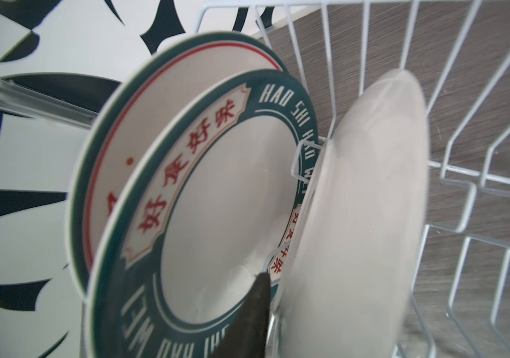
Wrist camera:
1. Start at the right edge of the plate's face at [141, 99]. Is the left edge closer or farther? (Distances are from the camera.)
Closer.
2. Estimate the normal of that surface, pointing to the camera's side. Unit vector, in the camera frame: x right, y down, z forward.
x=0.74, y=0.25, z=-0.62
